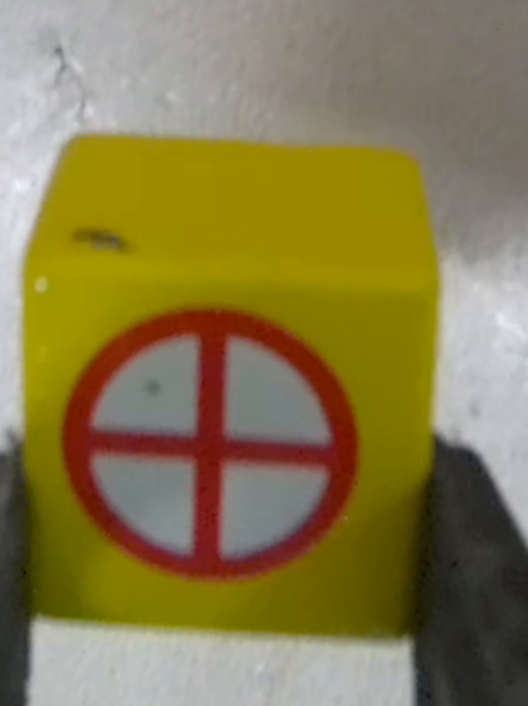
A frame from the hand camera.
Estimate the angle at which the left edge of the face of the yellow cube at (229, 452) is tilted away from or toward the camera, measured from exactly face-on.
2° away.
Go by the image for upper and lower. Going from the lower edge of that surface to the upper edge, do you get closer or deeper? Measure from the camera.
Closer.
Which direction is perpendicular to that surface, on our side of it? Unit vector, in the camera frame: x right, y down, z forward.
x=0.00, y=0.51, z=-0.86
